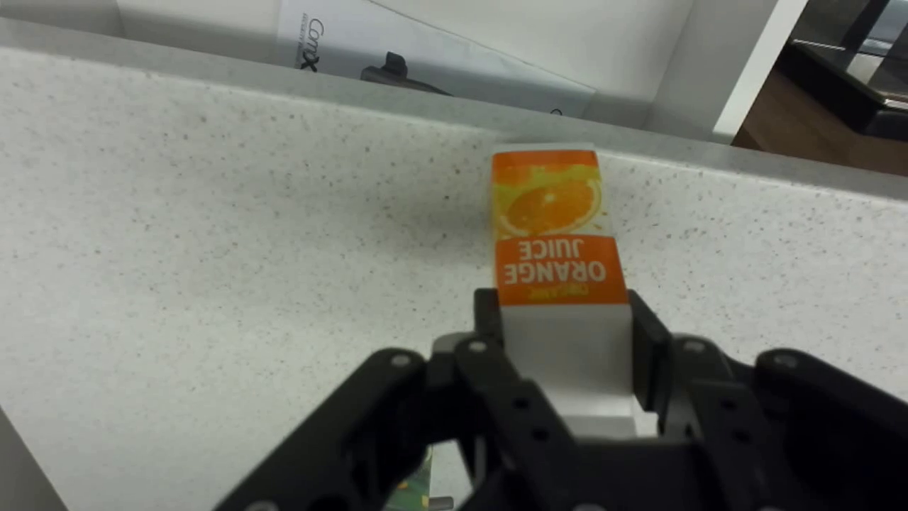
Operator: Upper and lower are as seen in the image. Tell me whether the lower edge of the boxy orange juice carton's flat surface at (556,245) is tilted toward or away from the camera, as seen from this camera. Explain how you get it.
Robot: Normal (right, down, forward): [-0.12, -0.48, -0.87]
Result: Toward the camera
